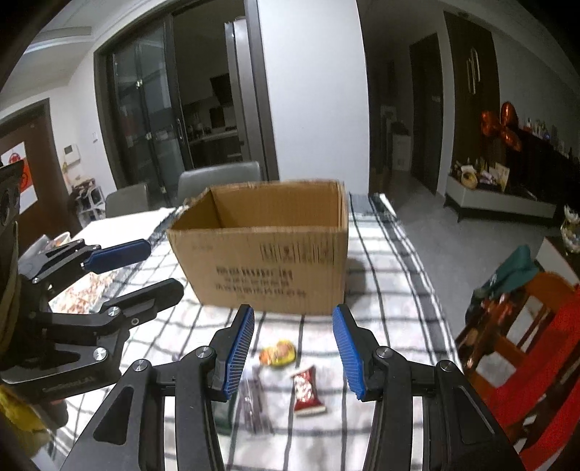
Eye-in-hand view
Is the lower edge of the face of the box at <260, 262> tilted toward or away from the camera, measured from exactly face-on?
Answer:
Away from the camera.
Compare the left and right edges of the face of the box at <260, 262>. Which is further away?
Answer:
The left edge.
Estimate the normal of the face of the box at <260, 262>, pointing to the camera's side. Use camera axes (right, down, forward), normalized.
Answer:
[-0.17, 0.57, -0.80]
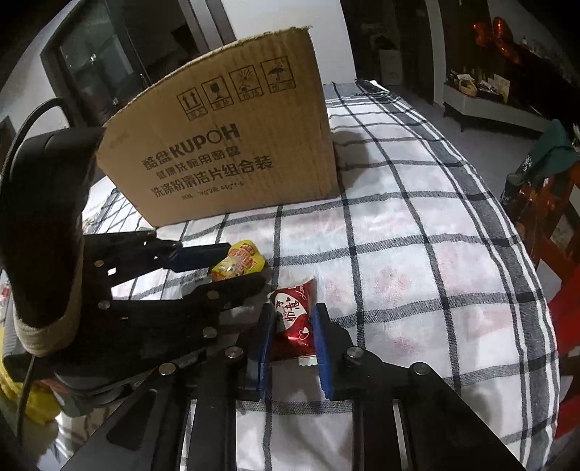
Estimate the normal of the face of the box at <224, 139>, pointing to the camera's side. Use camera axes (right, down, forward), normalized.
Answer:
[-0.06, 0.81, -0.59]
